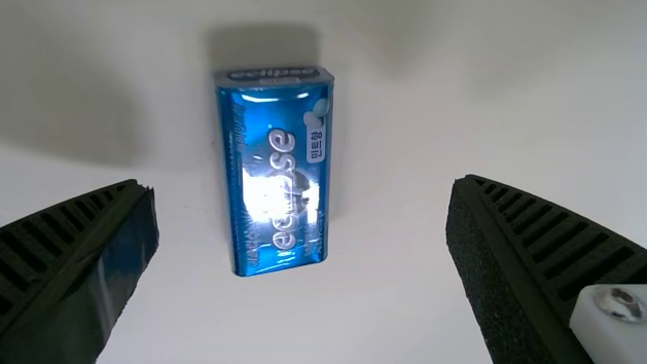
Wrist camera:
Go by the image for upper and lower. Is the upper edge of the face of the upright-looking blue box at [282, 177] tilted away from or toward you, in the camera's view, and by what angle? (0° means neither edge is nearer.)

30° toward

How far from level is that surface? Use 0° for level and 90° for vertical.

1°

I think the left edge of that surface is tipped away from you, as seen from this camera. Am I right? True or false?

false

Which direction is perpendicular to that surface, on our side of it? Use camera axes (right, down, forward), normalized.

[0.31, 0.49, -0.81]

